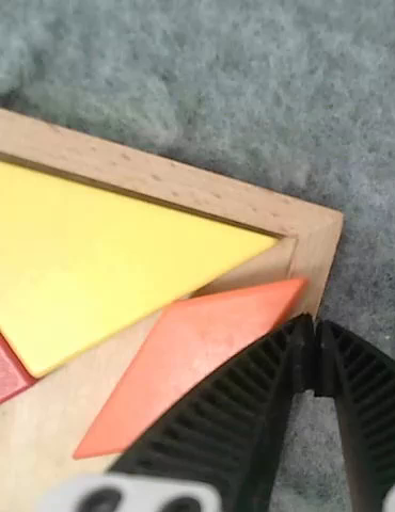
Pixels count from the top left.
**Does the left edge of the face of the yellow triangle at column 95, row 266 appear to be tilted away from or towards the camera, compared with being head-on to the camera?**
Away

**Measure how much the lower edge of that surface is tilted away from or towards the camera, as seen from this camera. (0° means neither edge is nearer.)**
6° away

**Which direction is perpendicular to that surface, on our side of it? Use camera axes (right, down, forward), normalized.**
[-0.23, 0.08, -0.97]

